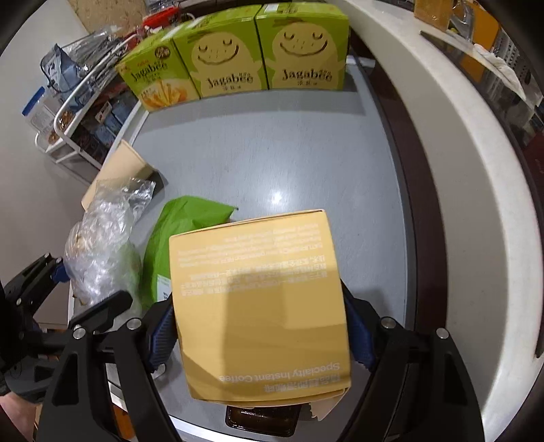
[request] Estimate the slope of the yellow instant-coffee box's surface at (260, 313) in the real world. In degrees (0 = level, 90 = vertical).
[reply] 3°
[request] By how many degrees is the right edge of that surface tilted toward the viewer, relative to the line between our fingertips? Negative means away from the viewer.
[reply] 8
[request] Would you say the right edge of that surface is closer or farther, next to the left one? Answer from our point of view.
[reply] closer
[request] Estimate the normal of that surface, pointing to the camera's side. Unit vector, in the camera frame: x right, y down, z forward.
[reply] x=-0.09, y=-0.31, z=-0.95
